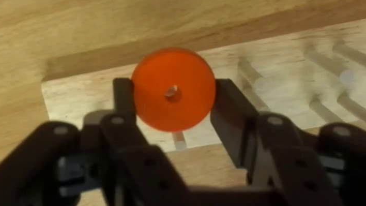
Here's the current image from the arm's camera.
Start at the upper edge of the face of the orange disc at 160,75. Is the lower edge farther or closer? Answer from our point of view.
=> farther
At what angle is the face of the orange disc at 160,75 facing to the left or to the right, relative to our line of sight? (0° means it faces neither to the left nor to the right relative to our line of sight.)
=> right by 7 deg
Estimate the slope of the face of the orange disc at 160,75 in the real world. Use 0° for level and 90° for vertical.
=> 7 deg
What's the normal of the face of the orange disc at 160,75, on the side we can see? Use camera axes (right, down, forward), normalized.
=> x=0.18, y=0.26, z=-0.95
